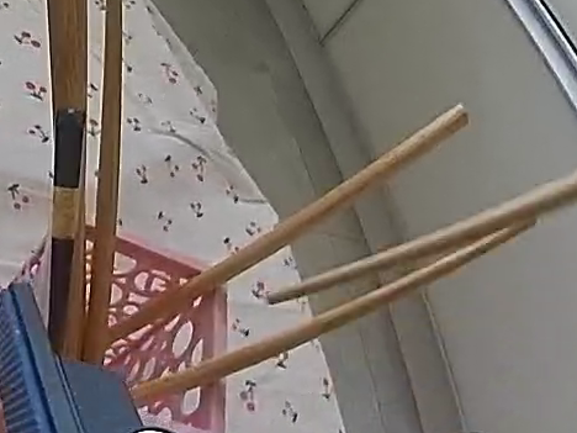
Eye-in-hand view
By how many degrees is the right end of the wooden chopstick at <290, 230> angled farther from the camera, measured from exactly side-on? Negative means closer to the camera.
1
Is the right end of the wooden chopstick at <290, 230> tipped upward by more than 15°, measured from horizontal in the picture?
yes
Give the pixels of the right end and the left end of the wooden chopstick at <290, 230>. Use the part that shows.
<464, 109> and <105, 338>
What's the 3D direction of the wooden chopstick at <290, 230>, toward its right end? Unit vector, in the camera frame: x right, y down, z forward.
[0.86, -0.52, 0.02]
